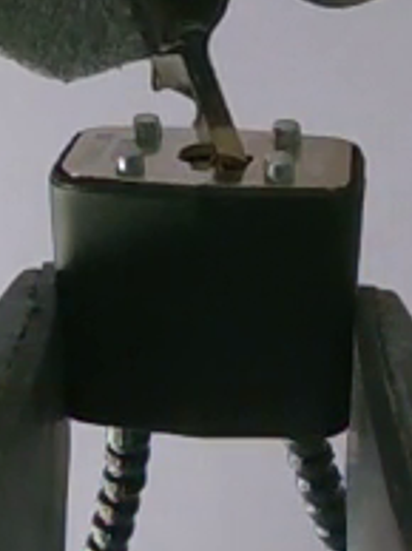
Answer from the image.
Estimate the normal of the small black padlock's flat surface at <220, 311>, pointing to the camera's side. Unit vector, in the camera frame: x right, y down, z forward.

(-0.10, 0.42, -0.90)

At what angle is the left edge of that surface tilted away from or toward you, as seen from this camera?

Away from me by 6°

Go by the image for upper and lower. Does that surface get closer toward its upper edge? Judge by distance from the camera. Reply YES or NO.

YES

